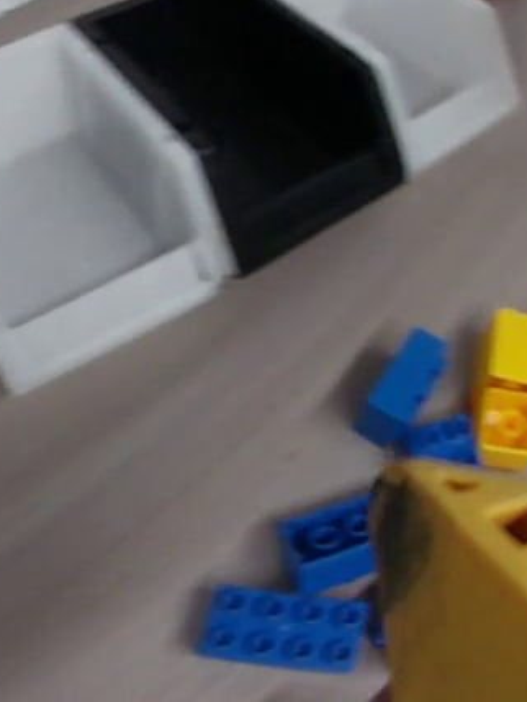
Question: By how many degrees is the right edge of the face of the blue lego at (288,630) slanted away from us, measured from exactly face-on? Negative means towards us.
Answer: 7

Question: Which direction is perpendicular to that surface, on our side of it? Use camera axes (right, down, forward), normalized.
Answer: (0.06, -0.46, -0.88)

